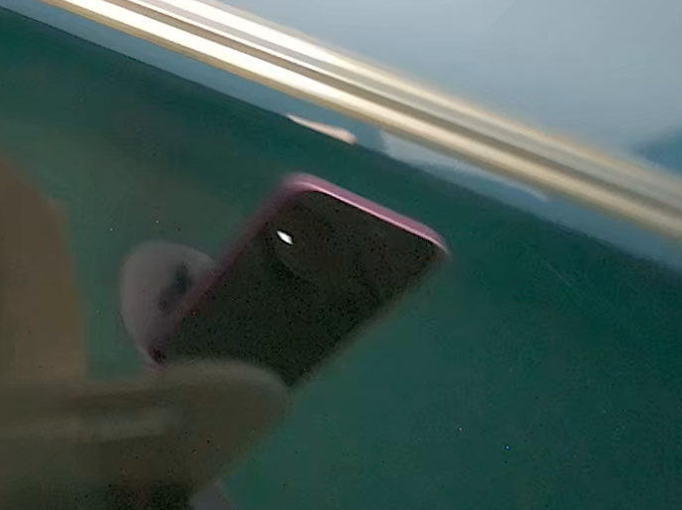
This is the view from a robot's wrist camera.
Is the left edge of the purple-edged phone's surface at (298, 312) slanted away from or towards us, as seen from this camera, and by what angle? 0 deg.
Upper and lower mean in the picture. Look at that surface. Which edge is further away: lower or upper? Lower.
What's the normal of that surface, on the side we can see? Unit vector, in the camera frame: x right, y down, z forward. x=0.05, y=0.66, z=-0.75
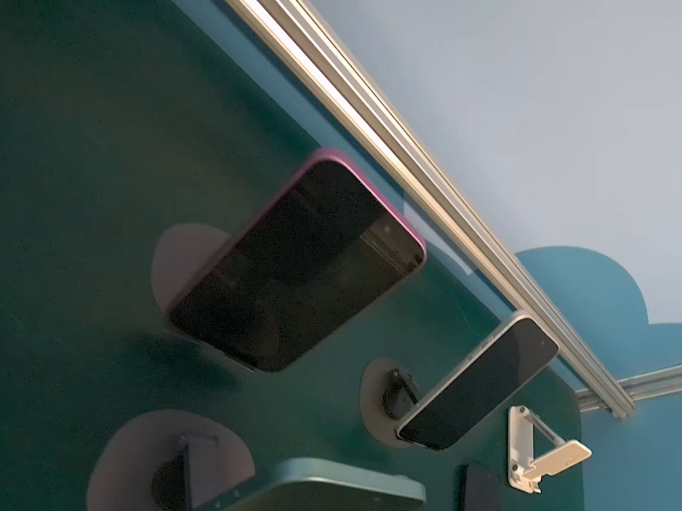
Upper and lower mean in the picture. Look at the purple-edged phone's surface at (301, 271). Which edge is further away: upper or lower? Lower.
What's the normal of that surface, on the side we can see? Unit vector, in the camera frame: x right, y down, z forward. x=-0.12, y=0.59, z=-0.80
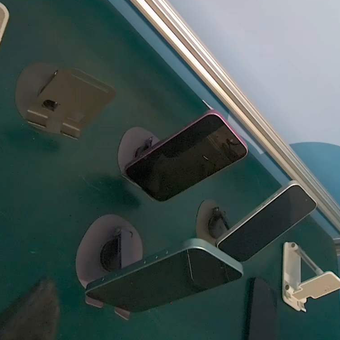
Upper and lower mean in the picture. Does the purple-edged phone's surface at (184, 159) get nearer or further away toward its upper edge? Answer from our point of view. Nearer.
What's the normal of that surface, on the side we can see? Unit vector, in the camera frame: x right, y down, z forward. x=-0.21, y=0.67, z=-0.71
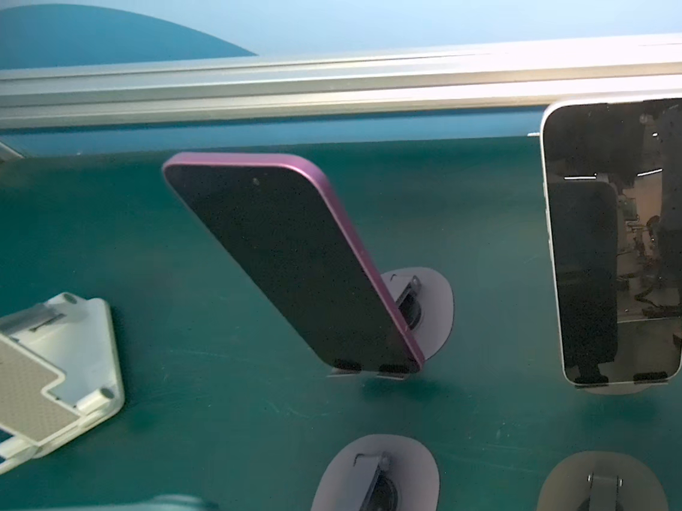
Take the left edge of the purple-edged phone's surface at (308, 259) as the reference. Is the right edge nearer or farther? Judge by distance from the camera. Nearer.
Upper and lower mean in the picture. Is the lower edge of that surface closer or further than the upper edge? Further.
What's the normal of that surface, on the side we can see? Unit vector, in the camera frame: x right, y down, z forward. x=-0.40, y=0.67, z=-0.62
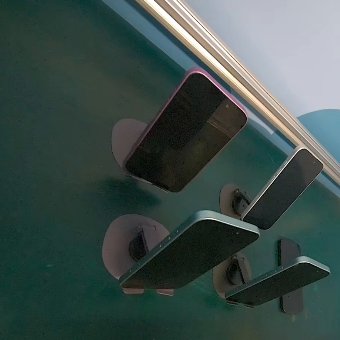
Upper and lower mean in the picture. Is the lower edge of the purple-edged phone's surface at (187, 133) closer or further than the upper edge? Further.
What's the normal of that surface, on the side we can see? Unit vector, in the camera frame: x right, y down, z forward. x=-0.08, y=0.69, z=-0.72
